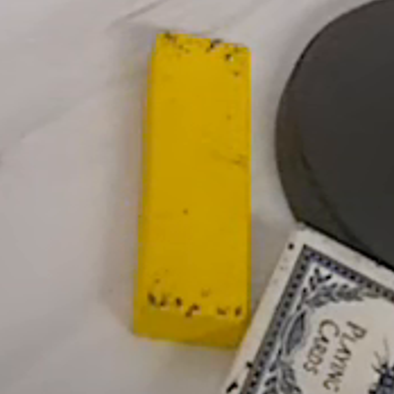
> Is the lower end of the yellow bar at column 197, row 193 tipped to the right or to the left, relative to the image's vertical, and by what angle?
Left by 1°
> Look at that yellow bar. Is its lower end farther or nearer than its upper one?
Nearer
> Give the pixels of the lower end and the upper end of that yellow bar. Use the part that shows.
column 196, row 349 and column 198, row 35
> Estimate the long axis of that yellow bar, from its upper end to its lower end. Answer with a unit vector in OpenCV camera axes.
x=-0.01, y=0.83, z=-0.56
